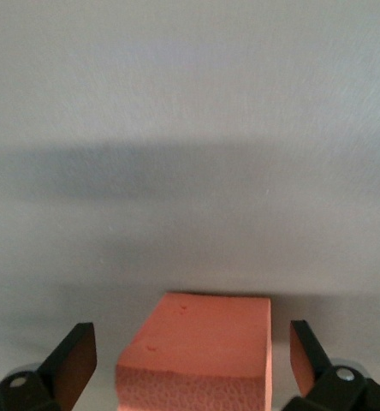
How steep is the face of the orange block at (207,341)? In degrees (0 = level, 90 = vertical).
87 deg

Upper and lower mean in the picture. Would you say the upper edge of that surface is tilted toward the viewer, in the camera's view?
No

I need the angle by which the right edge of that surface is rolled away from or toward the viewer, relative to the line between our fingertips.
Toward the viewer by 3 deg

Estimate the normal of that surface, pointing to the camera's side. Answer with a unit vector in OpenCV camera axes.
x=-0.08, y=-0.97, z=-0.22

